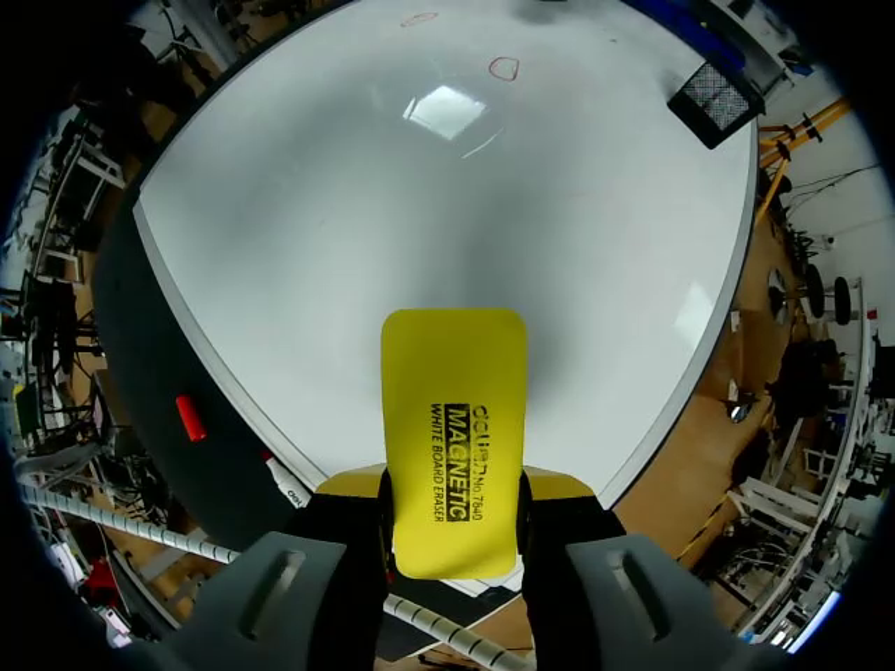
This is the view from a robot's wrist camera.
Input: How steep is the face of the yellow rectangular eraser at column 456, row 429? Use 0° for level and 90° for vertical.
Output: 5 deg
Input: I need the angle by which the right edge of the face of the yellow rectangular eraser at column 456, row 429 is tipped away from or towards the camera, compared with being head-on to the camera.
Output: 2 deg away
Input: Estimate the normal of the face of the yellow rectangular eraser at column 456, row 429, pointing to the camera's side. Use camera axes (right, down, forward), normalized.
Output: [0.00, -0.14, -0.99]
